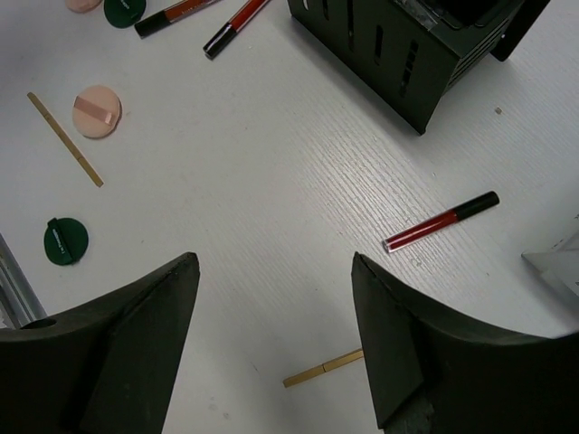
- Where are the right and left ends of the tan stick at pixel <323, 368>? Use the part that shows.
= <363, 352> and <283, 385>
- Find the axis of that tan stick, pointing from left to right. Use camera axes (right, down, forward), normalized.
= (0.88, -0.44, -0.16)
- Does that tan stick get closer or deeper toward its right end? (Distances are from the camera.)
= Closer
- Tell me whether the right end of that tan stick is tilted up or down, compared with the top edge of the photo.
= Up
